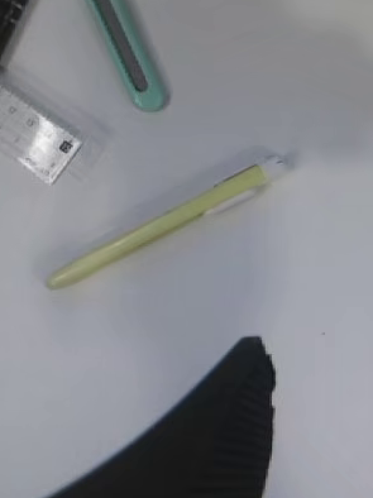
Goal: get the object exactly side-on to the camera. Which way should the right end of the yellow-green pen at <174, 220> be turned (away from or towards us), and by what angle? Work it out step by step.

Ends: right <286, 161>; left <47, 286>
Axis, left to right (right, down, forward): x=0.86, y=-0.47, z=-0.21
Result: Turn it away from us by 12 degrees.

